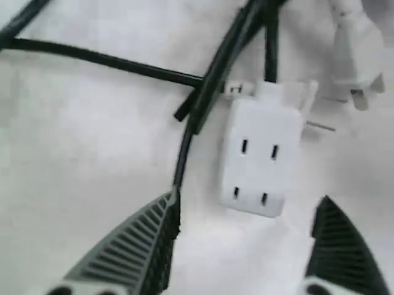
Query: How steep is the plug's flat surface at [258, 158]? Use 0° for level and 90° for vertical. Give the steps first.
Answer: Normal (right, down, forward): [-0.16, 0.20, -0.97]
Up: [-0.05, 0.33, -0.94]
Result: 10°.
